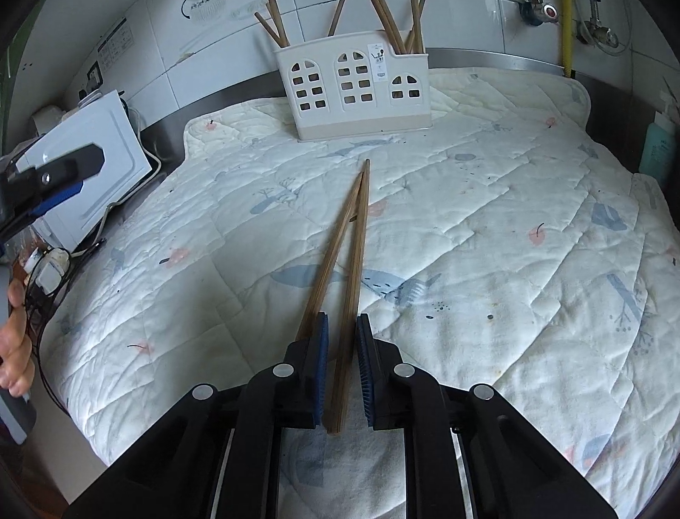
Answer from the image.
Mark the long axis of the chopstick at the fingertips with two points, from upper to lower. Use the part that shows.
(x=367, y=159) and (x=333, y=434)
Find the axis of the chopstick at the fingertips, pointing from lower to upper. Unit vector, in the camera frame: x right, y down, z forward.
x=0.13, y=-0.72, z=0.68
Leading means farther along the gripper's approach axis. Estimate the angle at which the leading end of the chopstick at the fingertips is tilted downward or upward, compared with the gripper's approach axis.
31° upward.
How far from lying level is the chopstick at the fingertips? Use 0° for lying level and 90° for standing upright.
0°.
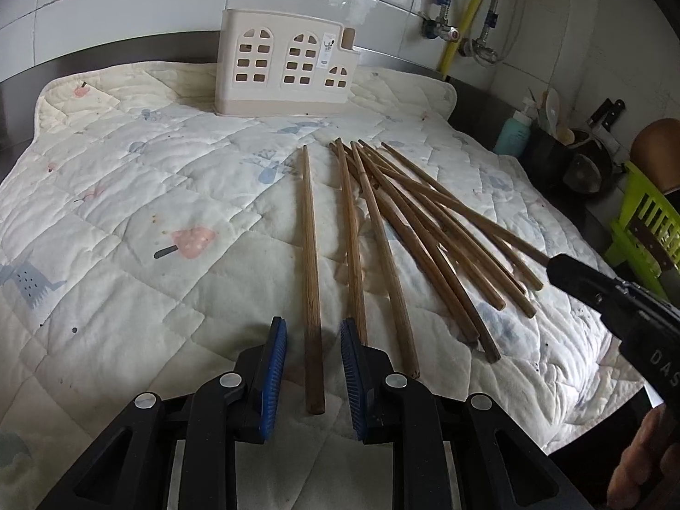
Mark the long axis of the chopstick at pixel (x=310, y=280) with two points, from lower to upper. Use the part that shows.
(x=316, y=414) and (x=306, y=144)
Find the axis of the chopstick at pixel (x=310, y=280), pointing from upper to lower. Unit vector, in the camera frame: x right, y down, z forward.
x=0.10, y=0.71, z=-0.70
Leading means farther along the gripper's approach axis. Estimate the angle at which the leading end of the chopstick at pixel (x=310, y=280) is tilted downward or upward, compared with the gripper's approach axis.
30° upward.
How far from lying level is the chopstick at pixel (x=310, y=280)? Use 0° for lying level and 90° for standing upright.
0°.
